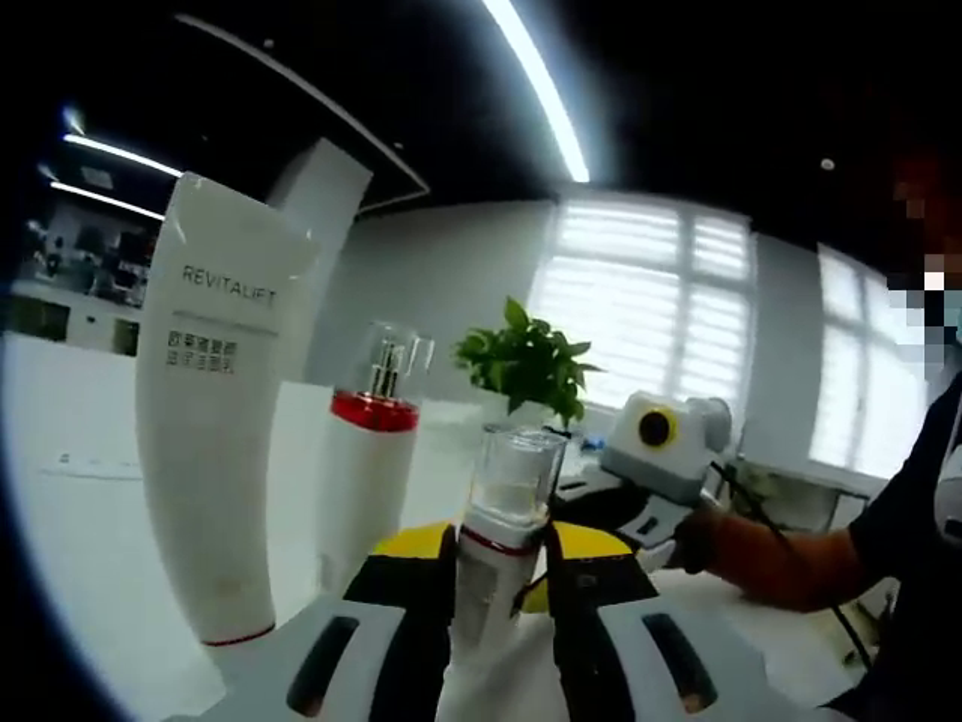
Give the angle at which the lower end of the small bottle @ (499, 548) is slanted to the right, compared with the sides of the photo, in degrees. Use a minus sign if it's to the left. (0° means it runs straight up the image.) -14
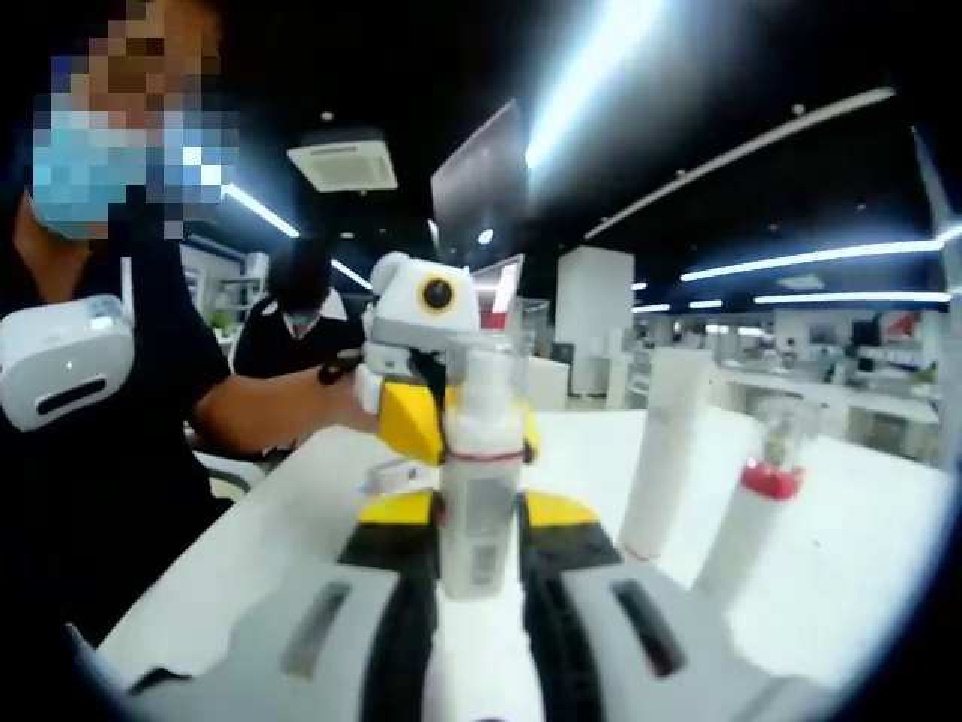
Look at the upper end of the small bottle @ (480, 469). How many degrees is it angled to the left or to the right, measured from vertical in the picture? Right by 4°.
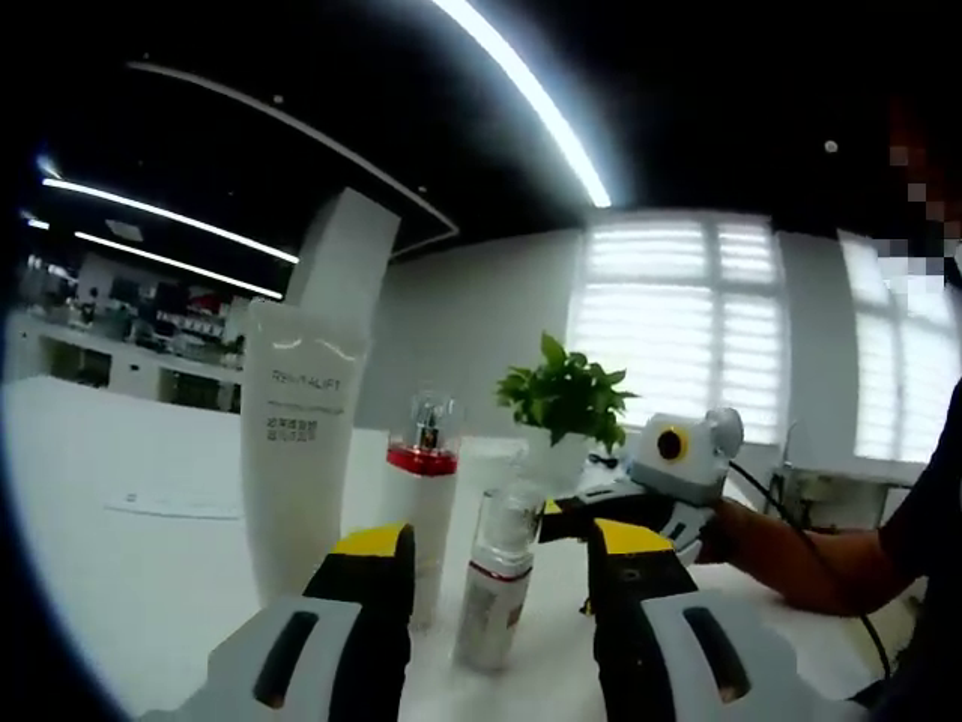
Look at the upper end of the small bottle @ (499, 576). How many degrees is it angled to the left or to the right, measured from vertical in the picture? Right by 11°.
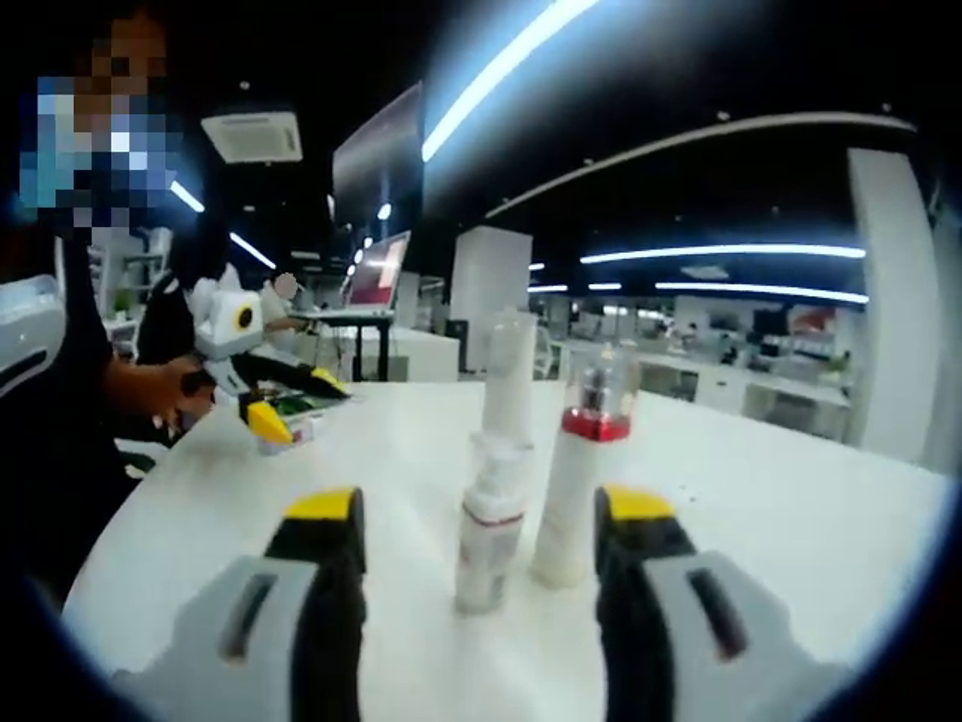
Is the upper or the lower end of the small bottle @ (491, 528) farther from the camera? Lower.
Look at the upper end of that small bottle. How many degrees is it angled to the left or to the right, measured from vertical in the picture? Right by 13°.
